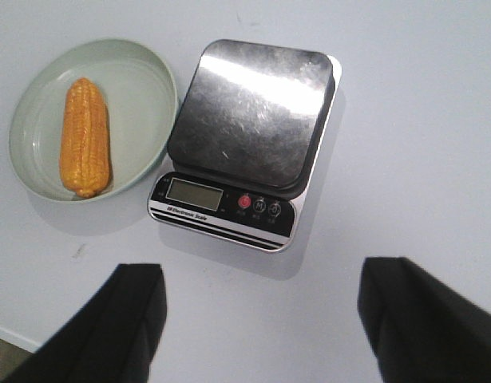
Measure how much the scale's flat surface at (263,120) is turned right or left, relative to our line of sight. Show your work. Normal (right, down, forward): x=-0.22, y=-0.31, z=-0.92
Result: 12° left.
